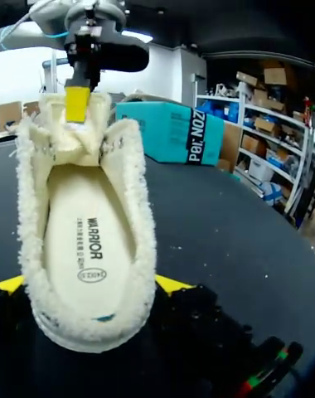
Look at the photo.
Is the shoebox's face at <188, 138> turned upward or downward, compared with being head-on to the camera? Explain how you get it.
Normal (right, down, forward): x=0.48, y=0.49, z=-0.73
Result: Down.
